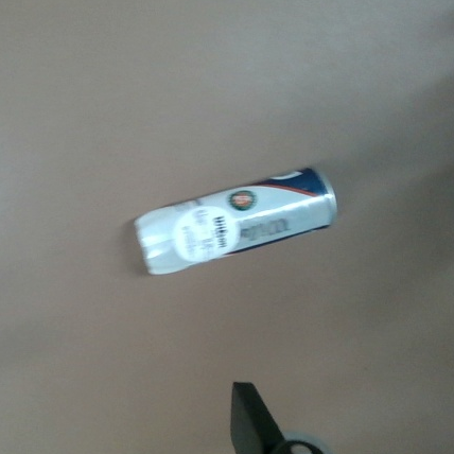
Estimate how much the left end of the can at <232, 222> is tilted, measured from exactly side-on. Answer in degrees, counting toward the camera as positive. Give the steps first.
Ends: left <141, 250>; right <333, 190>
Axis, right to left (right, down, forward): [-0.93, 0.29, -0.20]
Result: 13
